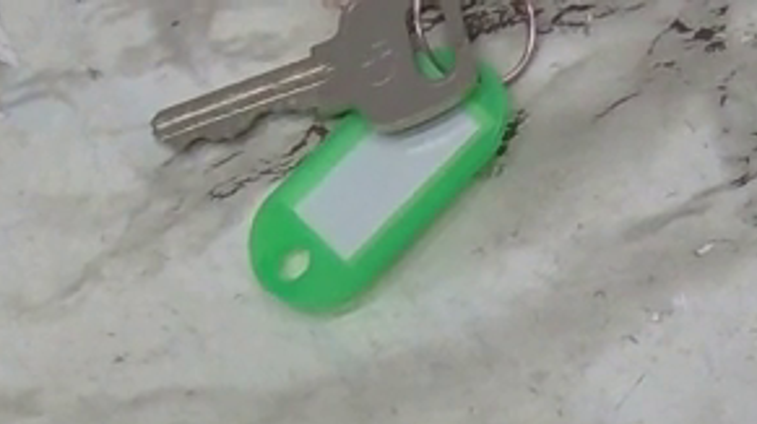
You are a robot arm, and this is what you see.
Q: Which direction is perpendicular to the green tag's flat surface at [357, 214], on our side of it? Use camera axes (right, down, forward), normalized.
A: (-0.39, -0.41, -0.82)
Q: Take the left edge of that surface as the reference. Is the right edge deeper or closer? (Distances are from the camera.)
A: Closer
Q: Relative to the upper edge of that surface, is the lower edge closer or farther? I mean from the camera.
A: Closer
